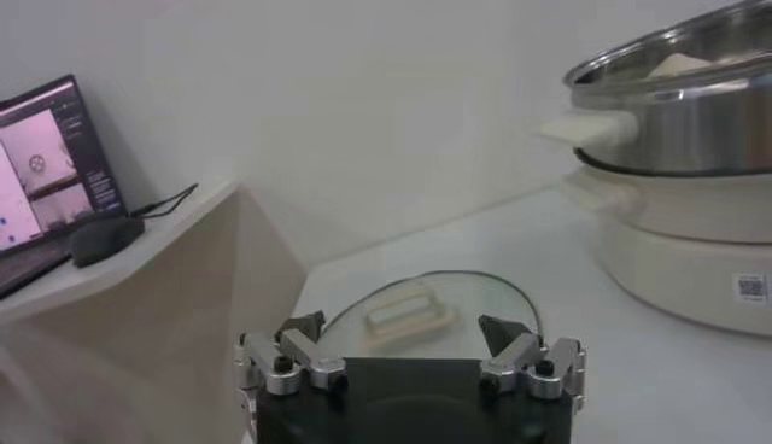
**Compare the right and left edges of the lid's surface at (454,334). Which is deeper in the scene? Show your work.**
Normal (right, down, forward): (-0.32, -0.88, -0.36)
Result: the left edge

